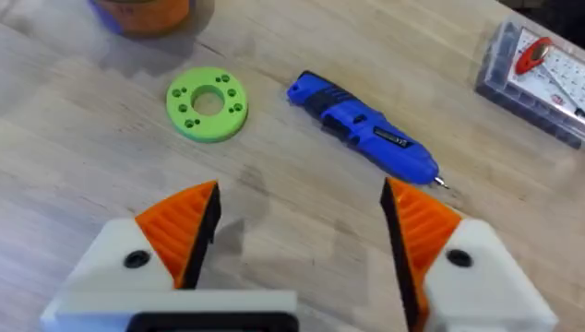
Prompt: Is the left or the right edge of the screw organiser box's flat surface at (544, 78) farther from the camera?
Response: right

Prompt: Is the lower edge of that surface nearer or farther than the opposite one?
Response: nearer

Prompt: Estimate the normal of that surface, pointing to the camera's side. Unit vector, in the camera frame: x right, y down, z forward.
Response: x=0.16, y=-0.20, z=-0.97

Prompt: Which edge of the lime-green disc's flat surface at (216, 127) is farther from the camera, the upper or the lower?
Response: upper

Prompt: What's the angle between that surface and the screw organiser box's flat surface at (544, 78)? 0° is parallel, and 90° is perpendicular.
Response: 3 degrees

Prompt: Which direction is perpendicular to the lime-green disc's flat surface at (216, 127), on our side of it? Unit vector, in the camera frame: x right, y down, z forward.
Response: x=0.20, y=-0.22, z=-0.95

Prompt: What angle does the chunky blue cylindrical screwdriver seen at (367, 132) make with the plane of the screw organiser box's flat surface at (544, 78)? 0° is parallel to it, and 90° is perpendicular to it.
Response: 1 degree

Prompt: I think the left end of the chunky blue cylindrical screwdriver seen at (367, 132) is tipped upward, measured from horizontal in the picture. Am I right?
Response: yep

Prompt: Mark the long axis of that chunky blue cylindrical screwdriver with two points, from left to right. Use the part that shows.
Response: (295, 79) and (445, 189)

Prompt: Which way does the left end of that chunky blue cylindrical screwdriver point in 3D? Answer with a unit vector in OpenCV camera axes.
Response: x=-0.80, y=-0.59, z=0.01

